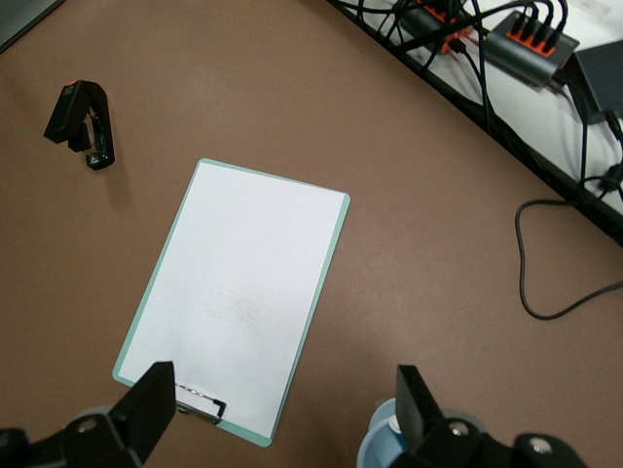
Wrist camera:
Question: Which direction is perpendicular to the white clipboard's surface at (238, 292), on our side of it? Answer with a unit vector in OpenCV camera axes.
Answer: [-0.20, -0.27, -0.94]

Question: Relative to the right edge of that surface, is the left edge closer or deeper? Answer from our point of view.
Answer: Deeper.

